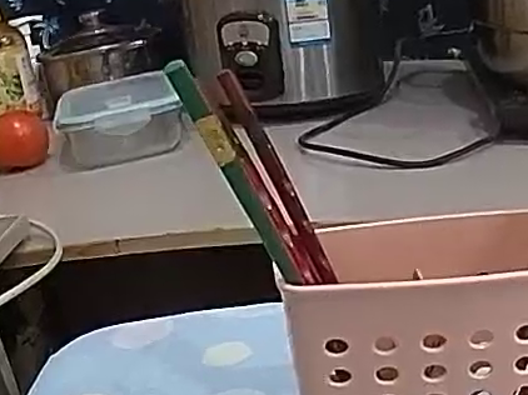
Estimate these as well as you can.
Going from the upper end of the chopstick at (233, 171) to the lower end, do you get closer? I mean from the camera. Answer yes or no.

No

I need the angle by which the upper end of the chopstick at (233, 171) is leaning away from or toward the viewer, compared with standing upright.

12° toward

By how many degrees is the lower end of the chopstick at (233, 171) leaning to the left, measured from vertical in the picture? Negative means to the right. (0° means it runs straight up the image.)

-29

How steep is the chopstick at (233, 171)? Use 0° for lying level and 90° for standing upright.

70°

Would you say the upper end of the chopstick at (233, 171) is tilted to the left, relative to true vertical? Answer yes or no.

Yes

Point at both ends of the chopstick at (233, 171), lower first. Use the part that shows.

(294, 283) and (171, 61)

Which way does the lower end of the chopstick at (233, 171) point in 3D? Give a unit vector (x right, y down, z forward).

[0.39, 0.77, 0.51]

